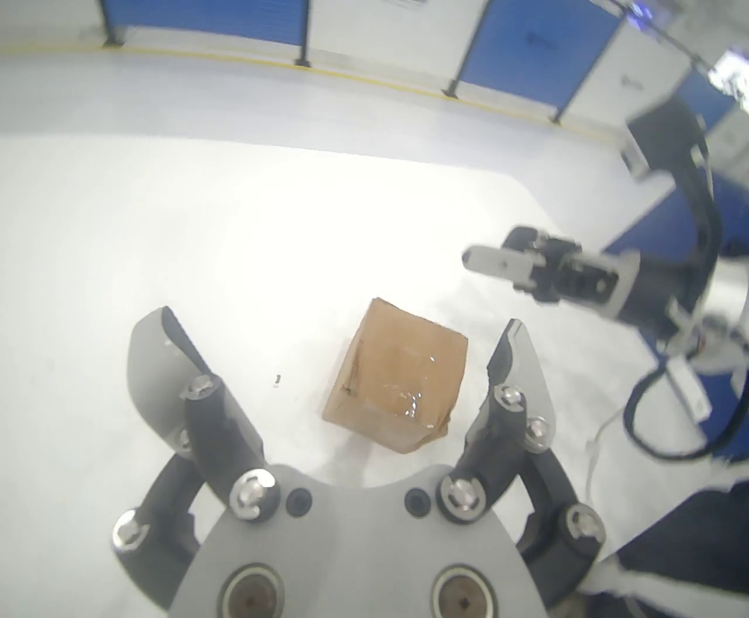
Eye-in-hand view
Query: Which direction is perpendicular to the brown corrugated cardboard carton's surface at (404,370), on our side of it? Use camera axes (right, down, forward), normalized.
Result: (0.20, -0.47, -0.86)
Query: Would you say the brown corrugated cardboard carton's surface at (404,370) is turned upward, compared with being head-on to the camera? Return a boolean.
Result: True
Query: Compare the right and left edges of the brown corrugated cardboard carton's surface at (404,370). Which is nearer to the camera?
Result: Left
